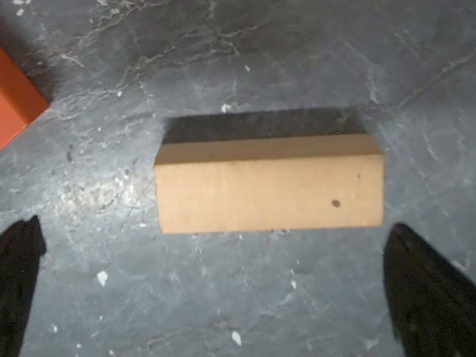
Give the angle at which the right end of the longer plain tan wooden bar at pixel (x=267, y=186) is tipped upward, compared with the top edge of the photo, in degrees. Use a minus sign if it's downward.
5
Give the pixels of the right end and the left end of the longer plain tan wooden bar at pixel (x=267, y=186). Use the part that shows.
(x=387, y=176) and (x=154, y=195)
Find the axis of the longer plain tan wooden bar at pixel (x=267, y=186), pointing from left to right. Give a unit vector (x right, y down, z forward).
(1.00, -0.09, -0.01)
